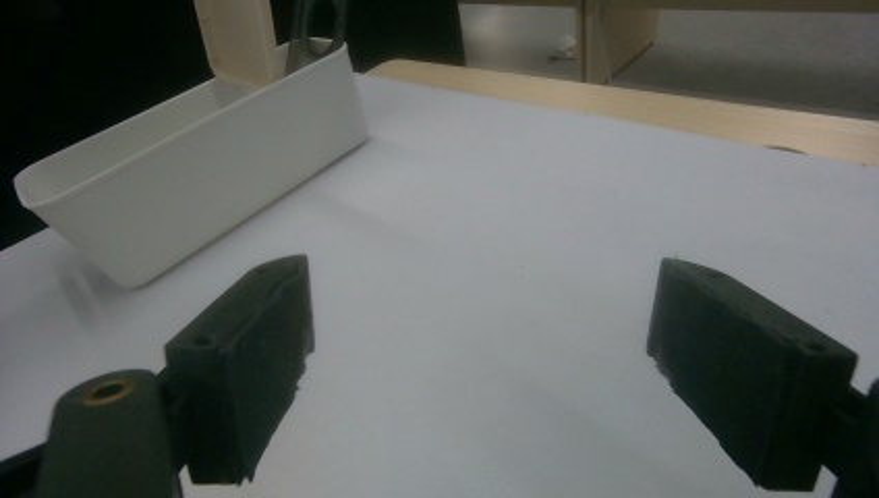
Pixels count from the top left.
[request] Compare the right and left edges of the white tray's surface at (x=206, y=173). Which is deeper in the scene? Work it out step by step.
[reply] Normal (right, down, forward): x=0.69, y=0.38, z=-0.61
Result: right
